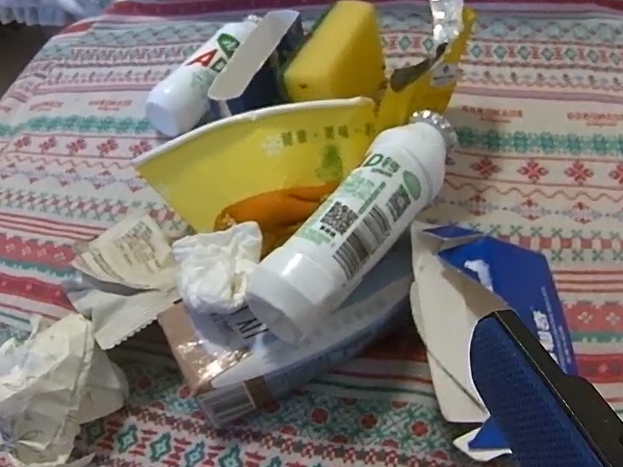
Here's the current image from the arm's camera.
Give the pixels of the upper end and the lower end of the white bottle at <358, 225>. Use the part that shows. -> <443, 118> and <267, 328>
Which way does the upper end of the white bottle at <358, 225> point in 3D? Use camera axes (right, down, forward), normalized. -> [0.61, -0.67, 0.42]
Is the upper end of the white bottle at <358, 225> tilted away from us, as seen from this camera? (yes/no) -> yes
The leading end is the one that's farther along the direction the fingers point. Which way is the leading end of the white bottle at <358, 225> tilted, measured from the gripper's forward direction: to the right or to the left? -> to the right
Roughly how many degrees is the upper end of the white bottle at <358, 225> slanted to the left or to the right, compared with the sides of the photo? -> 40 degrees to the right
